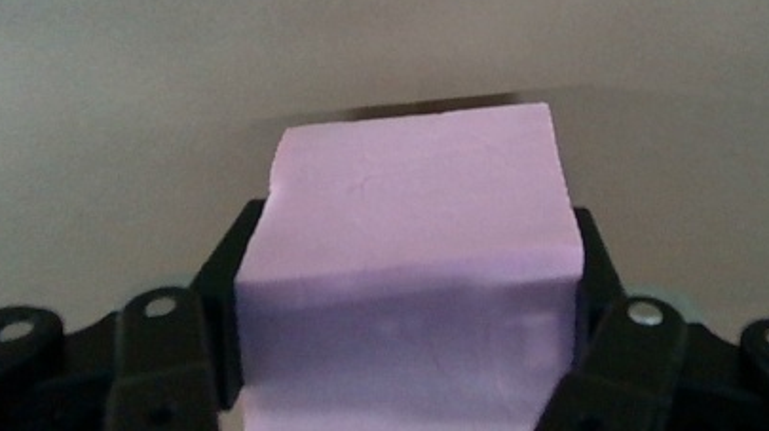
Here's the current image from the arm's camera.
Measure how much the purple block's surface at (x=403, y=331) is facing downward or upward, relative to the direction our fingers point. Down by 6°
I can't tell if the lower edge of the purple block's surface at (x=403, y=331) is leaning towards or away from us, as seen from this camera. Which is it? Away
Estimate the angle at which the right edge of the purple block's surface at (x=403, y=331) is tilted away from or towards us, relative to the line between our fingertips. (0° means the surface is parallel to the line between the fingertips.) Away by 3°
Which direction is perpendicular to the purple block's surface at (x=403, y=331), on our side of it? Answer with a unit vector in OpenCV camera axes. (-0.04, 0.48, -0.88)
